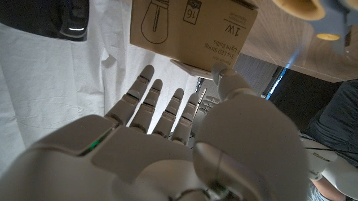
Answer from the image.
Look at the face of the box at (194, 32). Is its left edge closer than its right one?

Yes.

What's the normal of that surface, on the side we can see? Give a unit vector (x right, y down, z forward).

[0.09, 0.41, -0.91]

